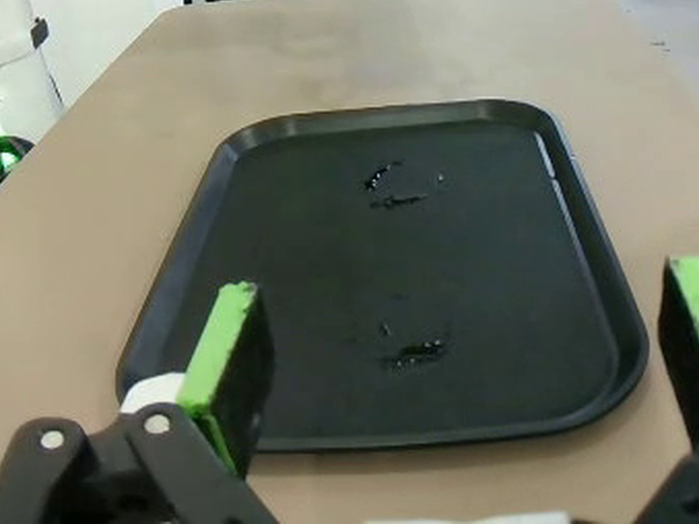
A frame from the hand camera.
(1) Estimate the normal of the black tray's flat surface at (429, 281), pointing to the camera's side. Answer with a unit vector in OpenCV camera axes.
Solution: x=-0.15, y=-0.80, z=-0.59
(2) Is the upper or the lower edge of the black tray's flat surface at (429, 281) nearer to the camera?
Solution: lower
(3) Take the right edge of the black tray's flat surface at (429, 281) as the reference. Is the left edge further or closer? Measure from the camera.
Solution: further
